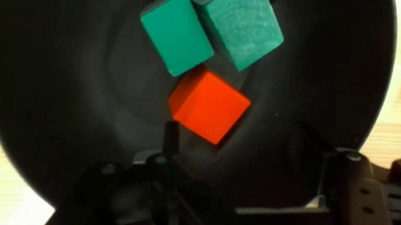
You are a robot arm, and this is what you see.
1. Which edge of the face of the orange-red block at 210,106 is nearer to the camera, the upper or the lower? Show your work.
Normal (right, down, forward): [0.14, 0.37, -0.92]
Result: the upper edge
